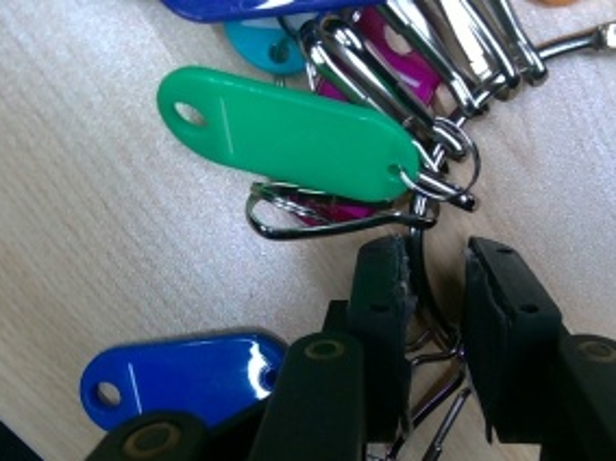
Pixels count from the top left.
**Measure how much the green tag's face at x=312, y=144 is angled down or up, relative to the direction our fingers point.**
down by 24°

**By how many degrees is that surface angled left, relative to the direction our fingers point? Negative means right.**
8

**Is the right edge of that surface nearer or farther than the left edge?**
nearer

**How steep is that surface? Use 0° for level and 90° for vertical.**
28°

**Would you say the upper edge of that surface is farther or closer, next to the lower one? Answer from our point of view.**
closer

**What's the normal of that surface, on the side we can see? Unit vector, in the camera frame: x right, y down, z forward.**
[-0.26, 0.61, -0.75]

